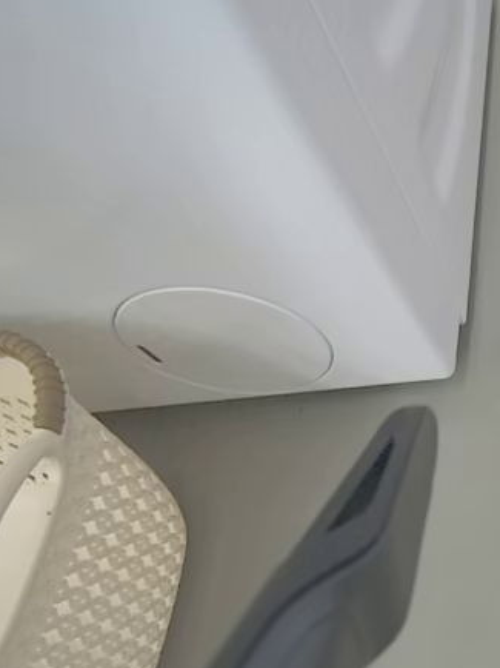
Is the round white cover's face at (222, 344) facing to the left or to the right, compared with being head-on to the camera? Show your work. Normal (right, down, forward): x=-0.19, y=0.85, z=-0.49
Result: Left
